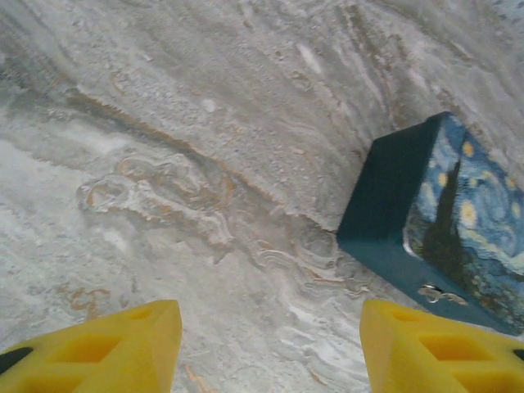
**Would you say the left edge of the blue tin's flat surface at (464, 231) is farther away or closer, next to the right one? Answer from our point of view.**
Closer.

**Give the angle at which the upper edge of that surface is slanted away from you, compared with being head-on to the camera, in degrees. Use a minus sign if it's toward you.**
5

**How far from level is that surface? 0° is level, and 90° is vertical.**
1°.

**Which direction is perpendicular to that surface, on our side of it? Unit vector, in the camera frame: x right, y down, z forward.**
x=0.46, y=-0.11, z=-0.88

